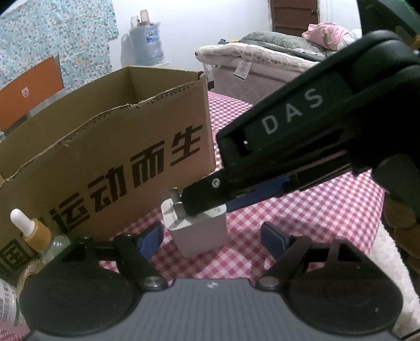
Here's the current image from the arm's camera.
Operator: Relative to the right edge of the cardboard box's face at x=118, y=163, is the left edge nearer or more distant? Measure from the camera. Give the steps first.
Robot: Normal (right, down, forward): [0.63, 0.49, -0.60]
Result: nearer
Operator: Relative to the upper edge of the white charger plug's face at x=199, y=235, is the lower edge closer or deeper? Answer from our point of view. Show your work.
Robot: Normal (right, down, forward): [0.28, 0.64, -0.71]
Result: deeper
